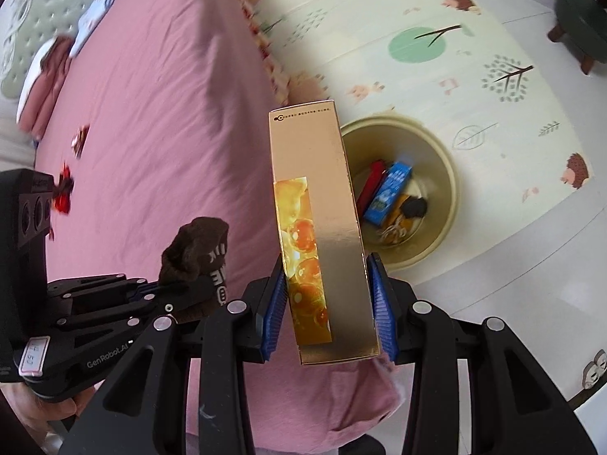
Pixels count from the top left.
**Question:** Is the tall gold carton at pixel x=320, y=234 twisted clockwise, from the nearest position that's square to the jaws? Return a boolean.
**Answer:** false

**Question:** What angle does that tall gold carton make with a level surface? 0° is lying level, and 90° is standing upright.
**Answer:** 6°

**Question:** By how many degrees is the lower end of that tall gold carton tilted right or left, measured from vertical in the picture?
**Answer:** right by 8°

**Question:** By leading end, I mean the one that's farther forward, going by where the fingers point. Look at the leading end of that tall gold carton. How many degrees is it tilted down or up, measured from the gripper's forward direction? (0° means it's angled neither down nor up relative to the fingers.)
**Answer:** up by 62°

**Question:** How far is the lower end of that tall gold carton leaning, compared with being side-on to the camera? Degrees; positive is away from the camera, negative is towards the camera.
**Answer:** -7

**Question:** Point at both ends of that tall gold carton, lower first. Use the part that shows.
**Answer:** x=340, y=363 and x=303, y=103

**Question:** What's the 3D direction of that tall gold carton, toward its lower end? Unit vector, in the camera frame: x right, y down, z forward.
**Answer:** (0.13, 0.98, -0.12)

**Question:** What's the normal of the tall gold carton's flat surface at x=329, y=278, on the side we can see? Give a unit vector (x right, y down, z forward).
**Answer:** (-0.10, -0.15, -0.98)

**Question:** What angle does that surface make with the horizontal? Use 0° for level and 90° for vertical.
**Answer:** 19°

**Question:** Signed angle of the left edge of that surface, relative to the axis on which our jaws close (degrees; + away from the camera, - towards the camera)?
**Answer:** 1

